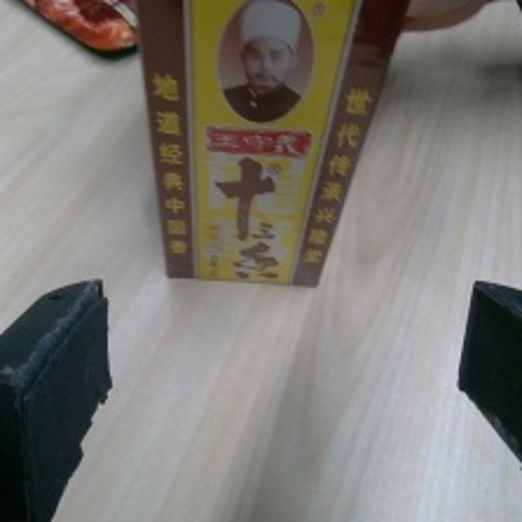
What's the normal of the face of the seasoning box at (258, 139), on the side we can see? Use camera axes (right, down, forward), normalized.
x=-0.04, y=0.78, z=-0.62
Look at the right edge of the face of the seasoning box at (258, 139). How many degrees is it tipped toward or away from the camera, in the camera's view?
toward the camera by 3 degrees
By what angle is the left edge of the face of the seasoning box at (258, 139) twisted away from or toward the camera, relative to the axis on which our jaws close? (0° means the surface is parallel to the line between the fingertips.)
away from the camera by 3 degrees
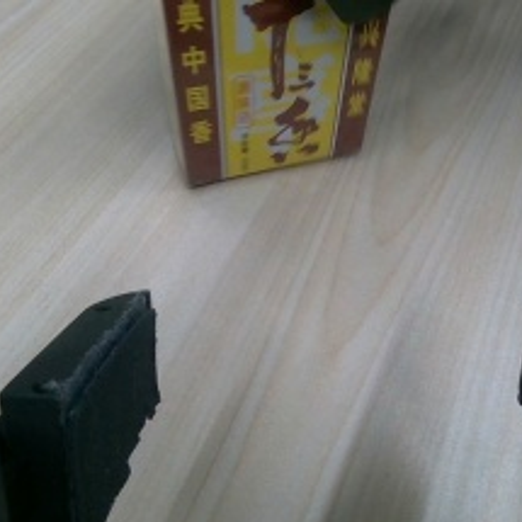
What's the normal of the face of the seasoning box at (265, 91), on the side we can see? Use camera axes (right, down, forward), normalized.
x=0.31, y=0.77, z=-0.56
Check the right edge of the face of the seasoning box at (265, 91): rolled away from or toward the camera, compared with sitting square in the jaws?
away from the camera
